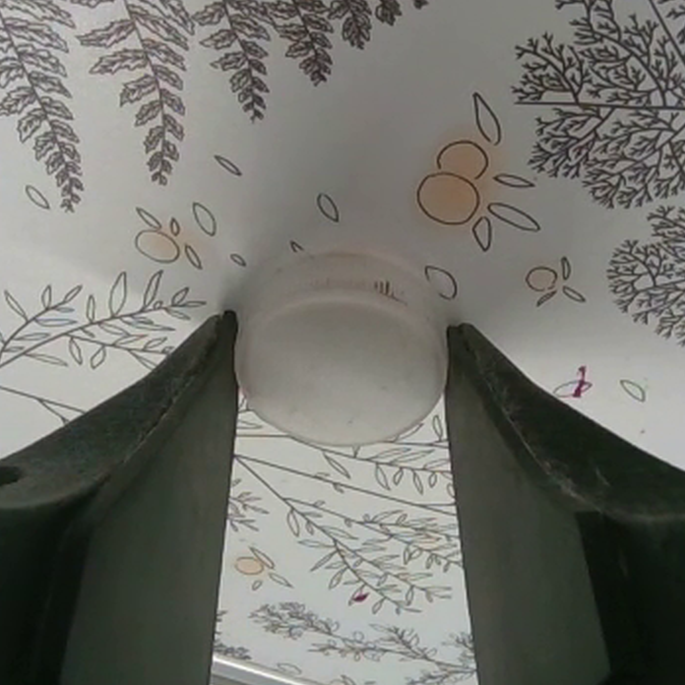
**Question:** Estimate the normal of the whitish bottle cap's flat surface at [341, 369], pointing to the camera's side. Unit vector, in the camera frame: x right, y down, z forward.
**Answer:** (-0.02, 0.62, -0.79)

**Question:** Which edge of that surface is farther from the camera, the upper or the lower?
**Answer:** the lower edge

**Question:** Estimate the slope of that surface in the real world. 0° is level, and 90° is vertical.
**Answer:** 5°

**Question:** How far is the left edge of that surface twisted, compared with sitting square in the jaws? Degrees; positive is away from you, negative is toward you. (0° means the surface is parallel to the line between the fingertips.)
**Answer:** 0

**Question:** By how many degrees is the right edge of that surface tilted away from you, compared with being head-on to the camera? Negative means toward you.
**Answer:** -1

